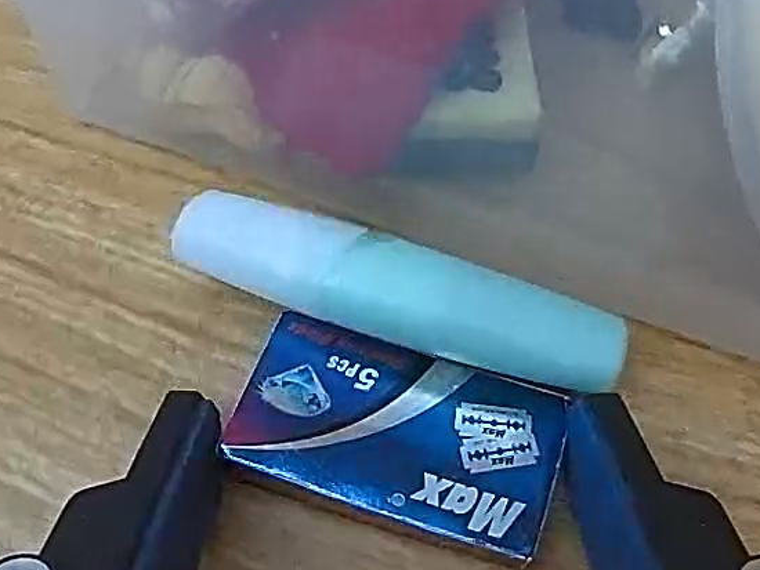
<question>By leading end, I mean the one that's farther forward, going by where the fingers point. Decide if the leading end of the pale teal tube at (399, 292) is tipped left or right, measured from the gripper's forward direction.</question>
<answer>Left.</answer>
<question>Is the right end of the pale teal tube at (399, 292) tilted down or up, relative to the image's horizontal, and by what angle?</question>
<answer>18 degrees down.</answer>
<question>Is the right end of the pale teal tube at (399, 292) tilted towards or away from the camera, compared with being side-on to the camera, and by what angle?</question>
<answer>9 degrees towards the camera.</answer>
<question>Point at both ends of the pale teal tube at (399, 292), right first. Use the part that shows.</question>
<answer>(623, 363) and (177, 217)</answer>
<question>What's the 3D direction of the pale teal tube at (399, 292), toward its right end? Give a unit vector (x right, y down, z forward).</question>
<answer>[0.94, 0.31, -0.16]</answer>
